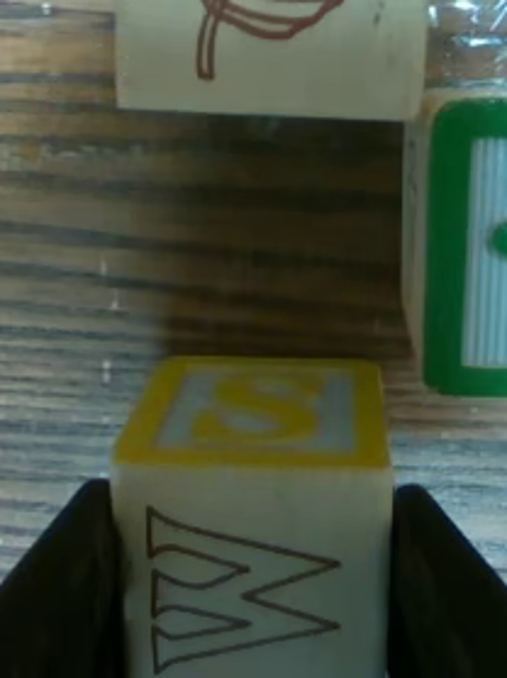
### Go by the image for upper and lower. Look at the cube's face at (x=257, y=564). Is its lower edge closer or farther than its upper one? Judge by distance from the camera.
farther

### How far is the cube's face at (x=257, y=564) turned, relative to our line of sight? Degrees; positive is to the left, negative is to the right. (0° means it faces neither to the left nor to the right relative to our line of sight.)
4

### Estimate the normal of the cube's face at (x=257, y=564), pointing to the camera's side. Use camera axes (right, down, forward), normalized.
x=-0.07, y=0.23, z=-0.97

